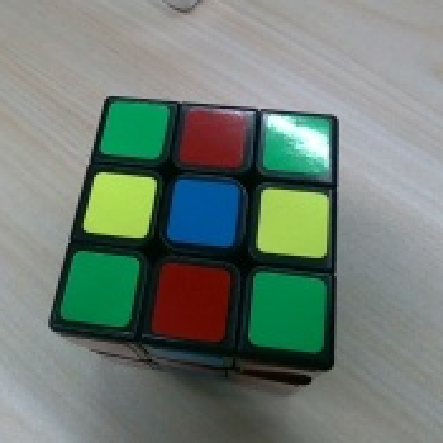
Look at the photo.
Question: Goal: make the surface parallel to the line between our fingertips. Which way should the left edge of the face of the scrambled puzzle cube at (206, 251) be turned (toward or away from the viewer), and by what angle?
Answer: turn it 4 deg toward the viewer

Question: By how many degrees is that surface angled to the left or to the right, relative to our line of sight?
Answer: 2 deg to the left

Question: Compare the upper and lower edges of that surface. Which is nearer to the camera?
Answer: the lower edge

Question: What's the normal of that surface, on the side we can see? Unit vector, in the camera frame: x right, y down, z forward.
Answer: [-0.01, -0.34, -0.94]

